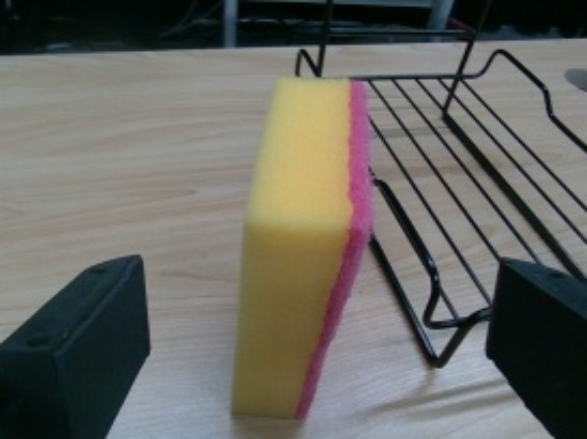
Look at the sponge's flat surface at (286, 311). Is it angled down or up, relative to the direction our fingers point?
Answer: Down.
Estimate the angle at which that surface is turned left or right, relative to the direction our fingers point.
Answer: 6 degrees left.
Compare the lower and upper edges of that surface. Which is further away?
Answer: Lower.
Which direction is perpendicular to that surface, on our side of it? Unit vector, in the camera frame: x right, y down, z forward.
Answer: [-0.07, 0.68, -0.73]
